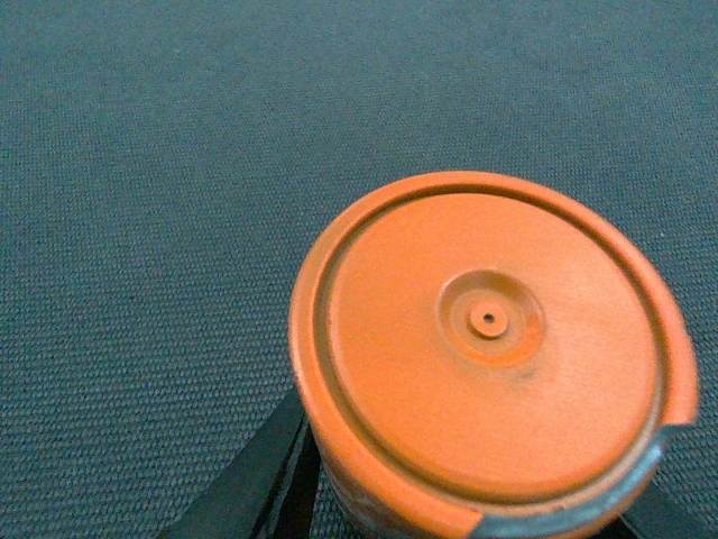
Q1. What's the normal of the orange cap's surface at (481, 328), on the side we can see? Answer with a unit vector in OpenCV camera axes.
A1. (0.00, -0.40, -0.92)

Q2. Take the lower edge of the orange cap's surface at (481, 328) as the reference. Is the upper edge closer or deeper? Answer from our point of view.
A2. Deeper.

